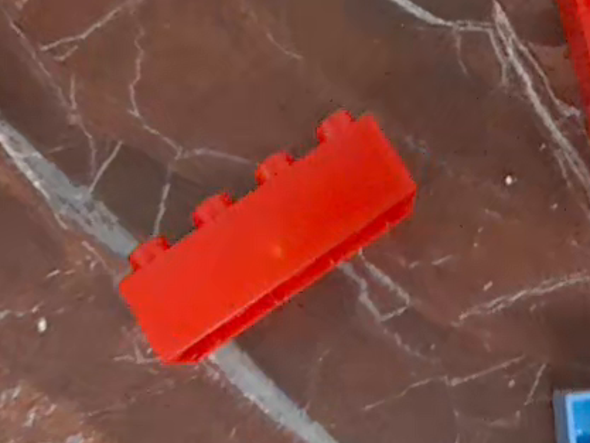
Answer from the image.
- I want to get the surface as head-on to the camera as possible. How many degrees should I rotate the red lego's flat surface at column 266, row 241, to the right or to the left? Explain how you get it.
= Normal (right, down, forward): (-0.10, -0.12, -0.99)
Result: turn it 8 degrees to the right
